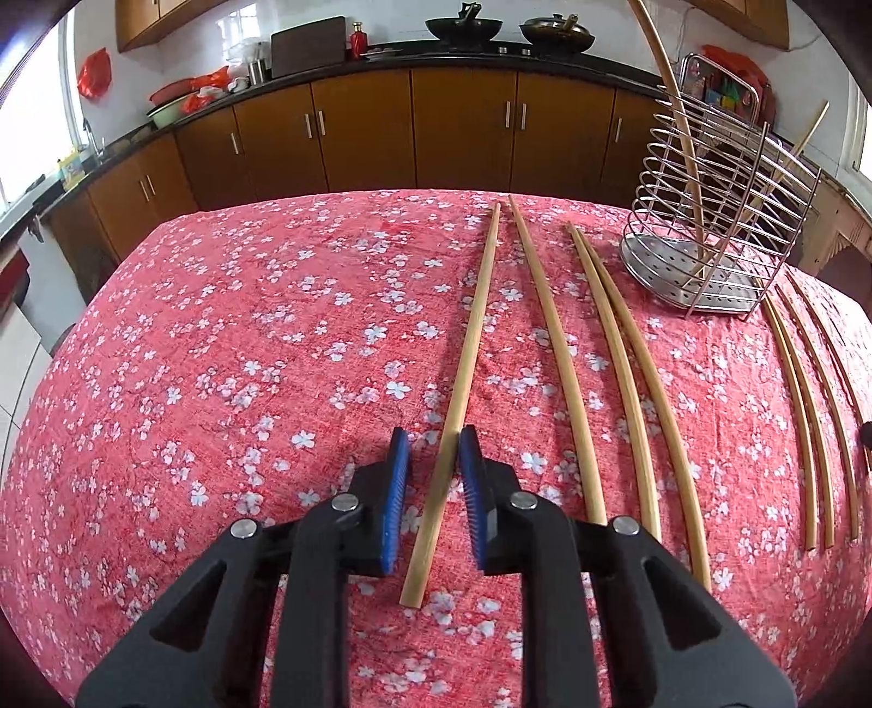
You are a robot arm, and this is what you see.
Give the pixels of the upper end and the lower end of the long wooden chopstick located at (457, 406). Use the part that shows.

(498, 202) and (408, 607)

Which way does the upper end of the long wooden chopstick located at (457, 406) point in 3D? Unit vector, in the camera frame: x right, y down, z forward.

x=0.22, y=-0.76, z=0.61

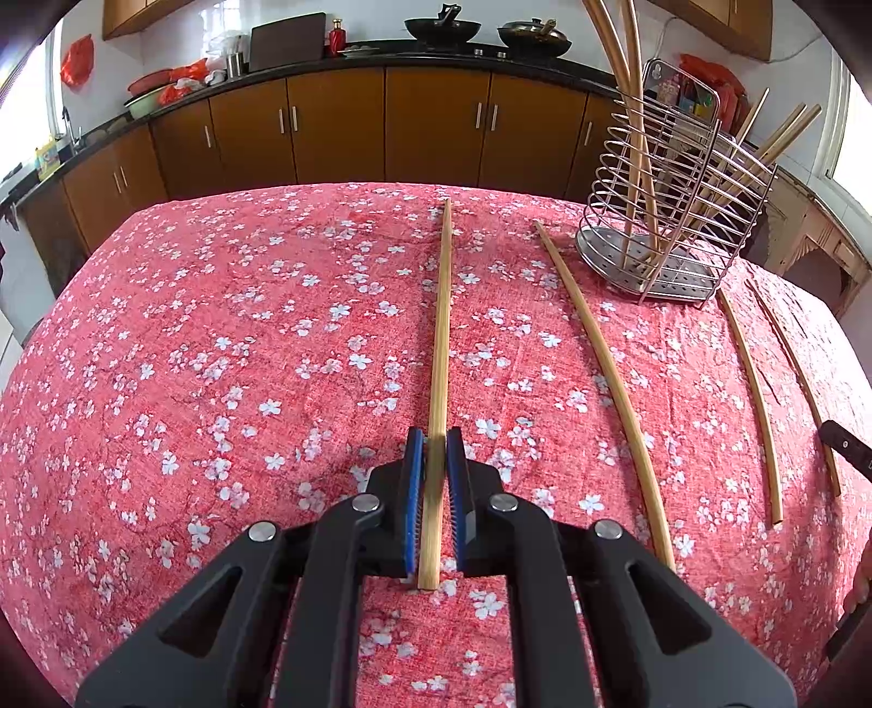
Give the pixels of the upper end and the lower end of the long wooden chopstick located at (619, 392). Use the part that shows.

(535, 222) and (668, 572)

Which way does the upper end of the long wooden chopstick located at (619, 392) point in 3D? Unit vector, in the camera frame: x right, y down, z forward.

x=-0.06, y=-0.77, z=0.63

